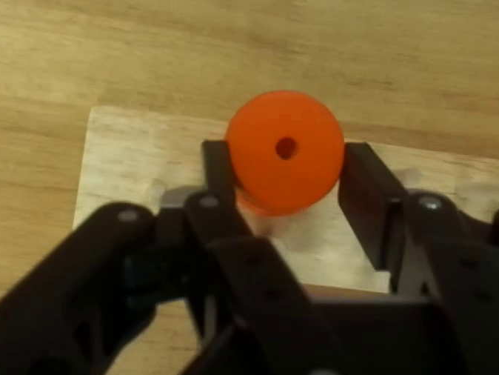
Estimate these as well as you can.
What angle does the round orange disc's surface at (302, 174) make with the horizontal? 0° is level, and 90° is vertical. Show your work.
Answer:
Normal (right, down, forward): (0.04, 0.00, -1.00)
Up: (0.22, -0.01, -0.98)
Result: 10 deg
